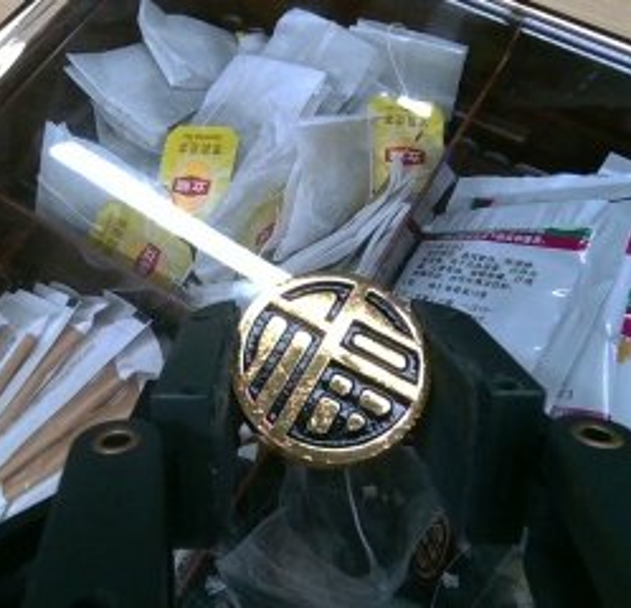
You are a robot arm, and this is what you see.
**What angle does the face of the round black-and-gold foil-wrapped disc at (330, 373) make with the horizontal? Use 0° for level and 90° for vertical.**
4°.

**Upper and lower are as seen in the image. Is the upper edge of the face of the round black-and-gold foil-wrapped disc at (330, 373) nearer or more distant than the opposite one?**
More distant.

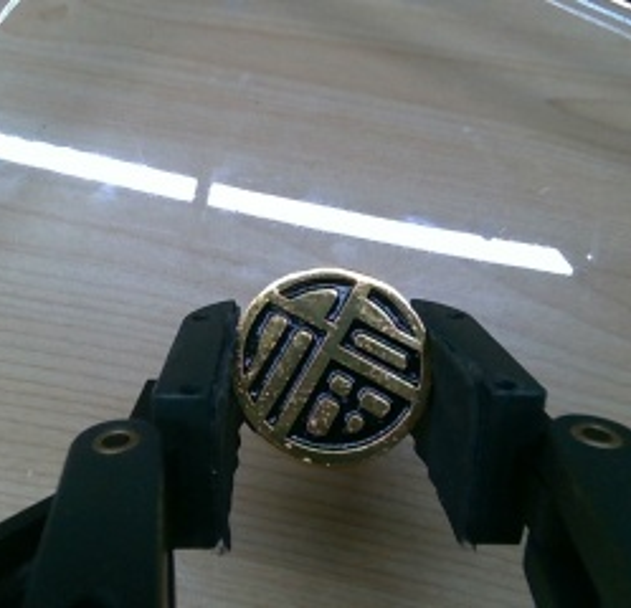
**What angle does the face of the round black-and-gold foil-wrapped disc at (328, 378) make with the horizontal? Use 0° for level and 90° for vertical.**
7°.

